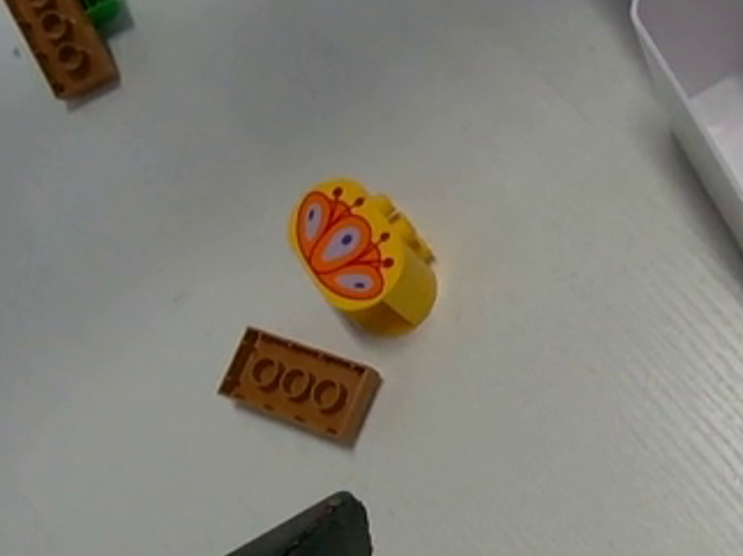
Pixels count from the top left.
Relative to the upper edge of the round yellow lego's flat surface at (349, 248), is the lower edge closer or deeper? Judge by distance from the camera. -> closer
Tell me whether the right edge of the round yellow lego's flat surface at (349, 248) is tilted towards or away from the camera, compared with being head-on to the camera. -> towards the camera
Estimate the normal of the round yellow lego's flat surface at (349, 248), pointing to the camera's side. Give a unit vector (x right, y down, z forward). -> [-0.45, -0.39, -0.80]
